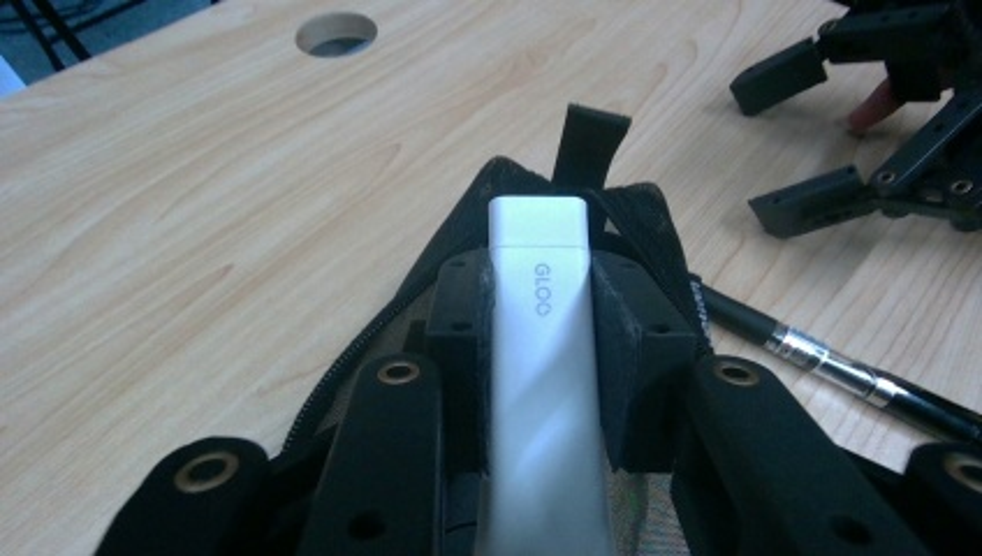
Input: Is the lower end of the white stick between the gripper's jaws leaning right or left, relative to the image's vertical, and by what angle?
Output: Right by 1°.
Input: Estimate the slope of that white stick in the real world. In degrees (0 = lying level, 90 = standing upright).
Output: 13°.
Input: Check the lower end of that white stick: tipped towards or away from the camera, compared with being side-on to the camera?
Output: Towards the camera.
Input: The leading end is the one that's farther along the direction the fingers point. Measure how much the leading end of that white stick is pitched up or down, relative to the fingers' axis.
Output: Up by 53°.
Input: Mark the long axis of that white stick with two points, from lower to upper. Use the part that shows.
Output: (546, 555) and (542, 195)
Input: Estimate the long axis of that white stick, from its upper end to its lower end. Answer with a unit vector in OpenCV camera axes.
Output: (-0.02, 0.94, -0.34)
